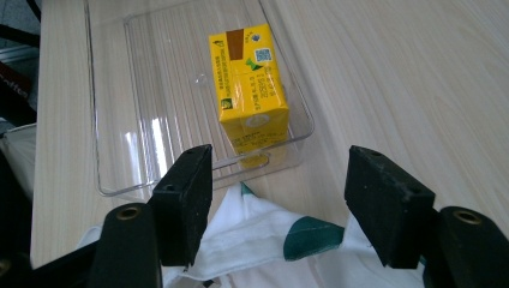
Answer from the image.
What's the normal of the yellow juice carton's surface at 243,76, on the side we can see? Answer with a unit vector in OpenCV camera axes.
[-0.10, -0.34, -0.94]
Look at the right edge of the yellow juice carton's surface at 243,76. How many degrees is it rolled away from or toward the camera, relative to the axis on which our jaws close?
Toward by 6 degrees.
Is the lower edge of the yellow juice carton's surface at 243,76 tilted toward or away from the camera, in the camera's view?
Toward.
